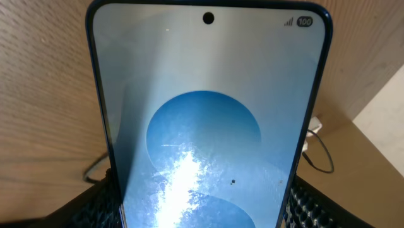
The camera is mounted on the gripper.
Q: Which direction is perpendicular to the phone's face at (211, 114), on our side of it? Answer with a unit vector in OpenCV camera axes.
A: [-0.02, 0.38, -0.92]
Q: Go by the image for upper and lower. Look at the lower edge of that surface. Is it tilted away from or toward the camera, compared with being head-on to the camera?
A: away
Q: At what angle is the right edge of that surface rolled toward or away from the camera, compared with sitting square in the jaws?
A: 1° toward
